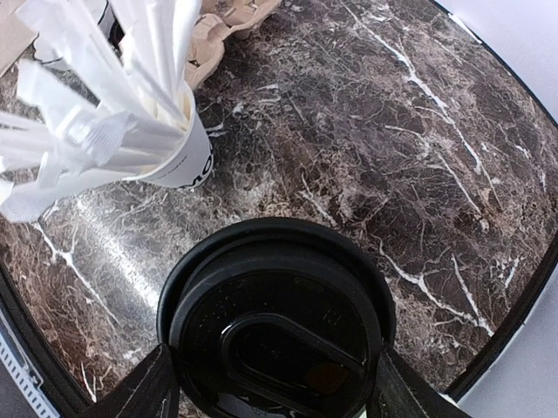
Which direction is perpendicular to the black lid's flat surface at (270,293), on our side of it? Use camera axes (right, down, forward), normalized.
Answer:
x=0.02, y=0.02, z=-1.00
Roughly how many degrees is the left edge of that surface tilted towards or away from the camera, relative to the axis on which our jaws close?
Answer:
0°.
